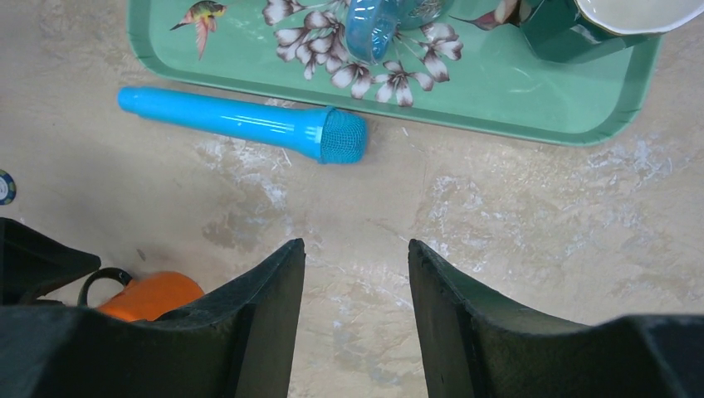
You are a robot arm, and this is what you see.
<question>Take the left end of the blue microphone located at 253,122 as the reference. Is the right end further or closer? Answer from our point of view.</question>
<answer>closer</answer>
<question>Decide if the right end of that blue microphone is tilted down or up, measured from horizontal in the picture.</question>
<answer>down</answer>
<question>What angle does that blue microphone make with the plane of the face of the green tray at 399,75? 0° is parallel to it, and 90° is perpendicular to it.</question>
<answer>6°</answer>
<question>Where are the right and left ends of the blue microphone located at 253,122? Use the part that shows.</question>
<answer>366,144 and 117,96</answer>
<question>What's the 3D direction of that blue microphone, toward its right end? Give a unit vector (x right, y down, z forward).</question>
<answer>[0.95, 0.22, -0.23]</answer>
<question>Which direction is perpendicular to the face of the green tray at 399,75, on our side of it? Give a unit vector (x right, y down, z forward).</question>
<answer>[-0.16, 0.15, -0.98]</answer>
